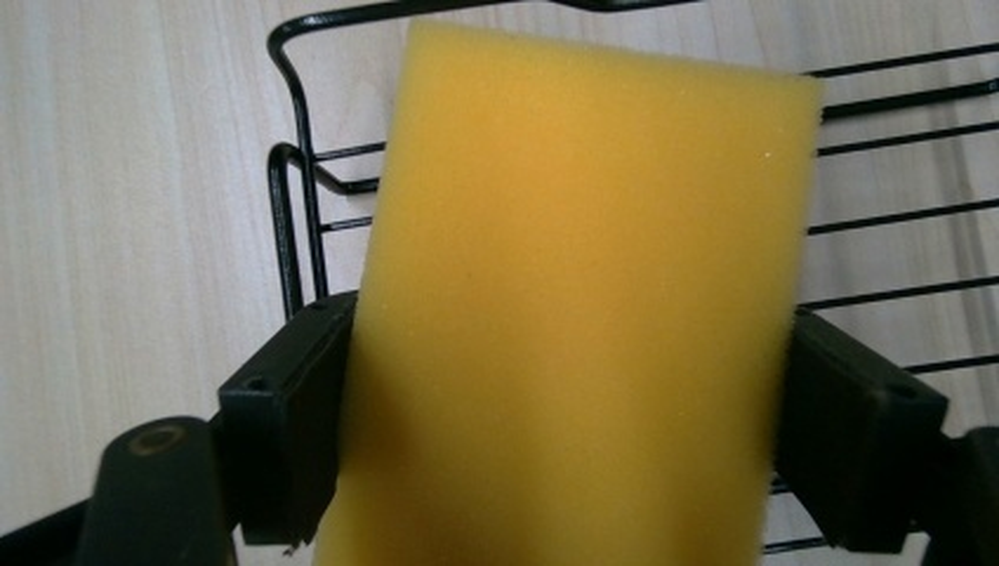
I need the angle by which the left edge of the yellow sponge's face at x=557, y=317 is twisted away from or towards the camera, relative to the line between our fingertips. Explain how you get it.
Normal (right, down, forward): x=-0.04, y=0.07, z=-1.00
Line between the fingertips: x=1.00, y=0.01, z=0.01
Result: away from the camera by 3 degrees
